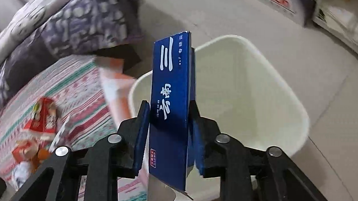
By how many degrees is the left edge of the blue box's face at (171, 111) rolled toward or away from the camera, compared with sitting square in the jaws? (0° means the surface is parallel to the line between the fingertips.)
44 degrees away from the camera.
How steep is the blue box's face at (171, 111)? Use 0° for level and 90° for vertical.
30 degrees.
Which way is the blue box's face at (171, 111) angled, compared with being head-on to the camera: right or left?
Left.
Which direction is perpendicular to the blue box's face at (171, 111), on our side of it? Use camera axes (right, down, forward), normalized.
(-0.65, -0.03, -0.76)
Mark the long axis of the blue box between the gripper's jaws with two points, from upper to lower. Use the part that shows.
(175, 31) and (166, 190)
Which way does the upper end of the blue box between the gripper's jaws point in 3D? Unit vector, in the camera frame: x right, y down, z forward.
(0.05, -1.00, 0.00)
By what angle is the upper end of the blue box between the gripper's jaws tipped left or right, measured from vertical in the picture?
3 degrees right.
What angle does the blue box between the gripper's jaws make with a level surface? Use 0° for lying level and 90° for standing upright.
23 degrees.
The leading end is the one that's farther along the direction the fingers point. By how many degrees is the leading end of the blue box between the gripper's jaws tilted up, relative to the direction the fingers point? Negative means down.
63
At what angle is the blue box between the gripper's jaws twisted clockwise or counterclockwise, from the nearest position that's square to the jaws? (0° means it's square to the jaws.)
3 degrees clockwise.
